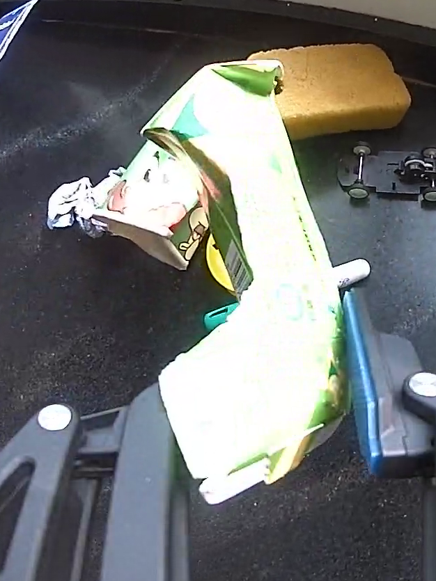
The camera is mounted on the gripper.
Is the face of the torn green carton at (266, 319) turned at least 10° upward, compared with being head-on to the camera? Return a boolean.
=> true
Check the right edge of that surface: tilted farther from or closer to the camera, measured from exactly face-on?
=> farther
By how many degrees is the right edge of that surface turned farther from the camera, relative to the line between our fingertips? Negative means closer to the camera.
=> 32
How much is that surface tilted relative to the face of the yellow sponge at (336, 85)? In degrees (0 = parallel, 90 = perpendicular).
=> 25°
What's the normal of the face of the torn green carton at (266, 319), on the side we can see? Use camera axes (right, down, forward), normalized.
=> [0.38, -0.39, -0.84]
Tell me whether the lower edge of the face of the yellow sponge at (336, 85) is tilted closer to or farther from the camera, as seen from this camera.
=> closer
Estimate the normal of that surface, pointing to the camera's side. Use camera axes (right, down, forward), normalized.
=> [0.00, -0.23, -0.97]
